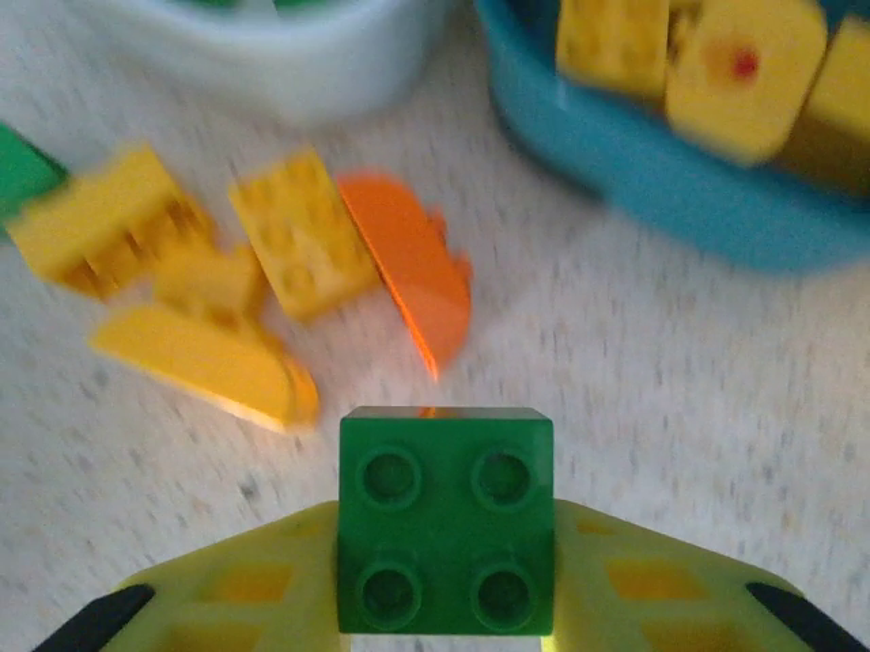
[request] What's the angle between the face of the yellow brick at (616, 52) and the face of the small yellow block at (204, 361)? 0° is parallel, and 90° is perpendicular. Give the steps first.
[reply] Normal (right, down, forward): [-0.01, -0.17, -0.99]
Other normal: [-0.01, -0.20, -0.98]
Result: 2 degrees.
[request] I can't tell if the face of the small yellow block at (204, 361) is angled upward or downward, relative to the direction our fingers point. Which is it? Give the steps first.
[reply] Normal (right, down, forward): [-0.01, -0.20, -0.98]
Fingers: [0.01, -0.43, 0.90]
Result: Upward.
